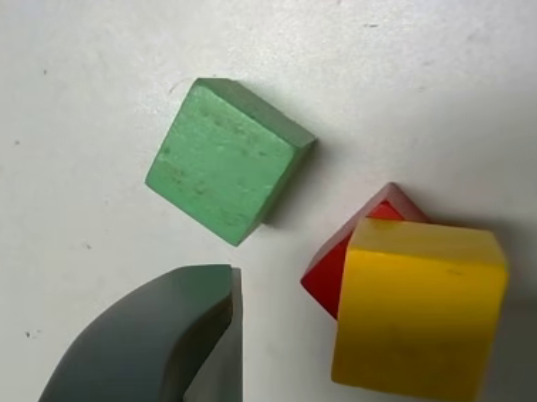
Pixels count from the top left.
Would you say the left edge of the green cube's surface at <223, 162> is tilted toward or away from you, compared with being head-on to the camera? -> away from me
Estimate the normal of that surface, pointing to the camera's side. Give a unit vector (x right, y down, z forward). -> x=-0.18, y=0.18, z=-0.97
